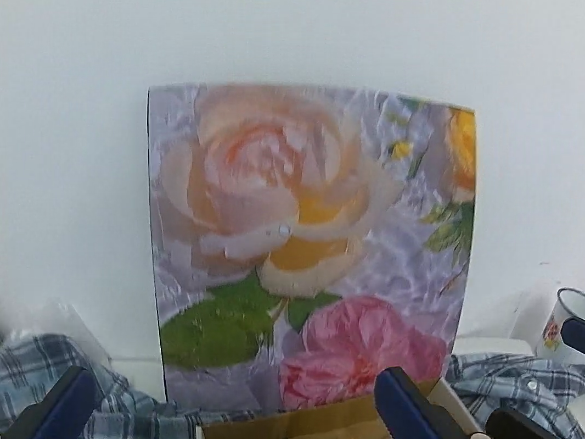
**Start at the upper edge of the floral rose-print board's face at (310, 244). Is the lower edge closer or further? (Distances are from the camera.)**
further

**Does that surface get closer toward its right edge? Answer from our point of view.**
no

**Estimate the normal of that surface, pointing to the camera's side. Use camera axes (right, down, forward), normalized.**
(0.14, 0.10, -0.99)

